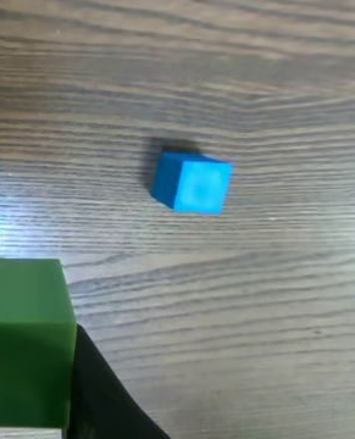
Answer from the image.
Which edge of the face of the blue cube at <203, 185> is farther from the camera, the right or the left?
Right
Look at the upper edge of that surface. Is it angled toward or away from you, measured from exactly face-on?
Toward
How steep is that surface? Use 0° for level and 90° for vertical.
2 degrees
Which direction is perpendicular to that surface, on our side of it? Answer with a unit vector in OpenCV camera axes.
x=0.44, y=0.30, z=-0.85
